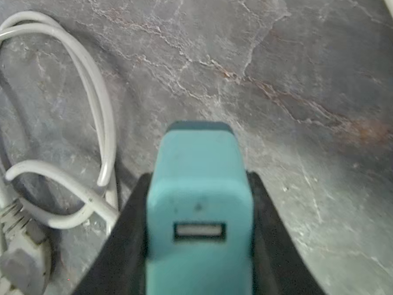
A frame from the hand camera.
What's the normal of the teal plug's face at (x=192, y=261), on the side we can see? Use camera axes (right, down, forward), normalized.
x=0.02, y=0.43, z=-0.90
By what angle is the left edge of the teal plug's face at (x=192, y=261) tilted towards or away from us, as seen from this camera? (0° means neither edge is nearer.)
Towards us by 1 degree
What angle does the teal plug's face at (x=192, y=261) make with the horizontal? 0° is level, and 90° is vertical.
30 degrees
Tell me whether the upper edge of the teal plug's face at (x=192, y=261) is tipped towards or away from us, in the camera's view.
Towards us
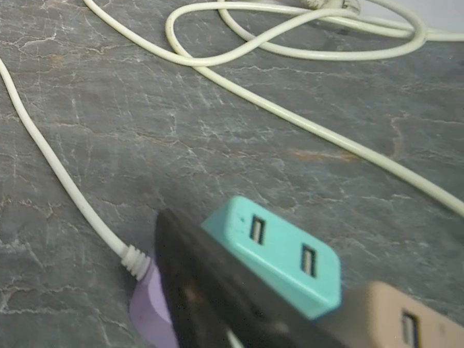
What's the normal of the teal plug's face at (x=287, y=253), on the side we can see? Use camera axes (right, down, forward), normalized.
x=0.46, y=-0.50, z=-0.73
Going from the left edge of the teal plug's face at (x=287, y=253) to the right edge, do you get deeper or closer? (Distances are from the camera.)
Deeper
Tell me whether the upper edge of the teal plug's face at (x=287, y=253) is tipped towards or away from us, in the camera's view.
Away from us
